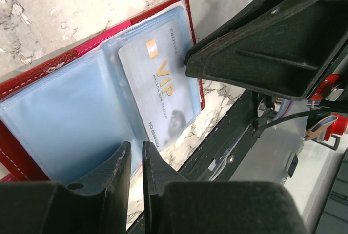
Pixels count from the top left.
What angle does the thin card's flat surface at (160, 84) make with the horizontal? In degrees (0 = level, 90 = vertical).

4°

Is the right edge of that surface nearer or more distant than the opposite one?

more distant

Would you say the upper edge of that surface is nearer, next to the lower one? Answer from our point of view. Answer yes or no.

yes

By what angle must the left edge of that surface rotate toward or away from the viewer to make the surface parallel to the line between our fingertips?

turn it away from the viewer by 43°

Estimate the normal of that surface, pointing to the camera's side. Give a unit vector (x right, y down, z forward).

x=0.76, y=0.21, z=-0.61

